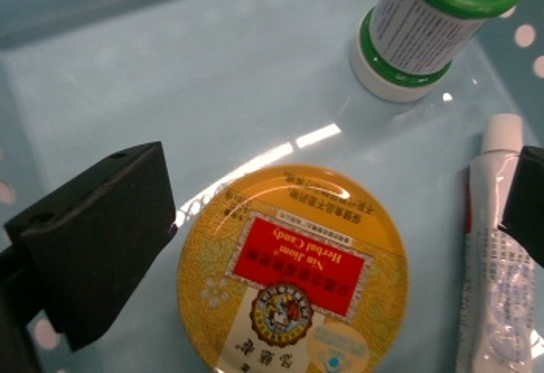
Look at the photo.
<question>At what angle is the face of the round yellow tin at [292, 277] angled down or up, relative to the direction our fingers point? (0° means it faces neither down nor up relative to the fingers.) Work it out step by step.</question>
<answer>Normal (right, down, forward): (-0.01, -0.20, -0.98)
Fingers: (0.12, -0.30, 0.95)
Result: up by 29 degrees</answer>
